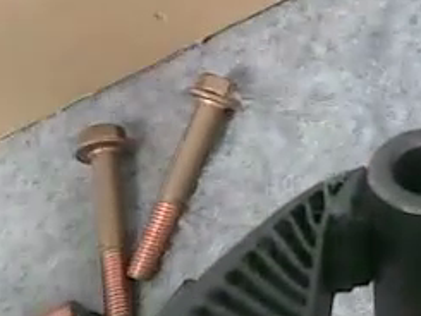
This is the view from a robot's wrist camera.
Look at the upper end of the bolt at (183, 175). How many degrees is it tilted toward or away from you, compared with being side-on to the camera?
0°.
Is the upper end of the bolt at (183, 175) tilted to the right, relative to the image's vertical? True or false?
True.
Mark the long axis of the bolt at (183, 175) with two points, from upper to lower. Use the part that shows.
(226, 77) and (137, 280)
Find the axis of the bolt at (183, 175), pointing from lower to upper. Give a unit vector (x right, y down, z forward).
x=0.37, y=-0.93, z=0.03
